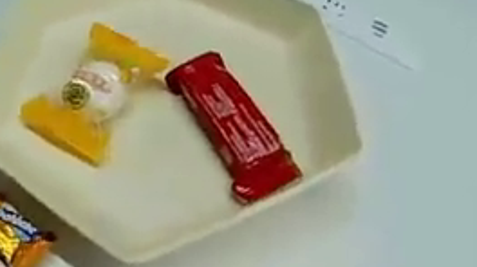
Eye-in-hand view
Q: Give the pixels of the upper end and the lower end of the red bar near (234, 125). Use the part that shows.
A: (188, 57) and (276, 194)
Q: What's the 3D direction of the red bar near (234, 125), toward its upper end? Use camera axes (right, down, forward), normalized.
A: x=-0.50, y=-0.78, z=0.38
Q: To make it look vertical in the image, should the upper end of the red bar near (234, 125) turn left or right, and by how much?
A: Turn it right by 33°.
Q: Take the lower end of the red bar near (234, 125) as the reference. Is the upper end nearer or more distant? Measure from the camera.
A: More distant.
